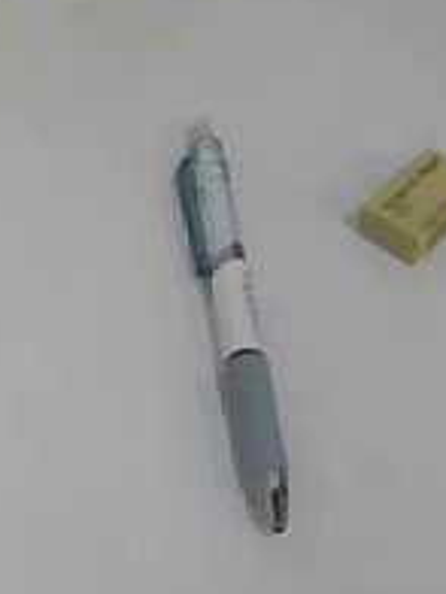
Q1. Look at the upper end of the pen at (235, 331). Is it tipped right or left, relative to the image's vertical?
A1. Left.

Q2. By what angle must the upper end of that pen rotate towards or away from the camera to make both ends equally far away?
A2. Turn it 38 degrees towards the camera.

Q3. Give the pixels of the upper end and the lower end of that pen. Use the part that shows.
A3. (192, 125) and (277, 532)

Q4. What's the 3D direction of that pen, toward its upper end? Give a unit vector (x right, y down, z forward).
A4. [-0.17, -0.76, 0.63]

